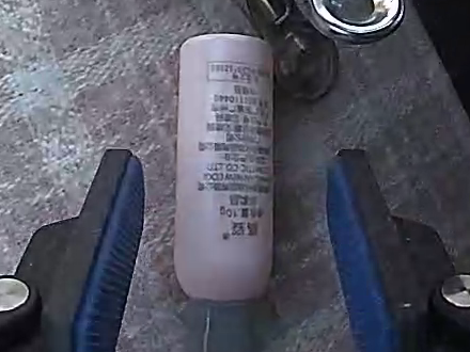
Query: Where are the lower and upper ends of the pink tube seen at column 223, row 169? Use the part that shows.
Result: column 221, row 304 and column 225, row 33
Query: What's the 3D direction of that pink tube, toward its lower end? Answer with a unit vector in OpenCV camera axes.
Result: (-0.01, 1.00, 0.00)
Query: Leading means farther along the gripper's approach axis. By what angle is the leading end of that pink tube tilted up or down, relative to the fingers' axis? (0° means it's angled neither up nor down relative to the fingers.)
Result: up by 59°
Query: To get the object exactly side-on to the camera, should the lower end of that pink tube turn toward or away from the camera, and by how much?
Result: turn it away from the camera by 1°
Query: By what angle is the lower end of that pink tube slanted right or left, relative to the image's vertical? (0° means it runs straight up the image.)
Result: left by 1°
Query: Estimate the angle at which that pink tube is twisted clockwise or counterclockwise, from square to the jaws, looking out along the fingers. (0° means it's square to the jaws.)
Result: clockwise by 1°
